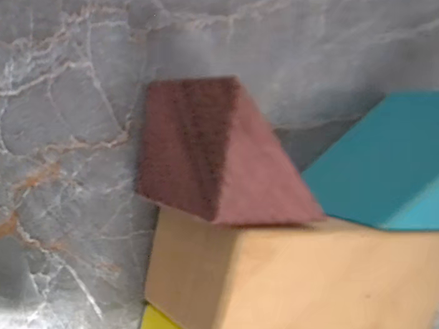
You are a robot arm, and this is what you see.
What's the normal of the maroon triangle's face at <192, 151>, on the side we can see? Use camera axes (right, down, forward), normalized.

(-0.72, 0.02, -0.69)

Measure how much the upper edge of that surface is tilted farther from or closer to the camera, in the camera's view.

closer by 1°

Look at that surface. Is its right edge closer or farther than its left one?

closer

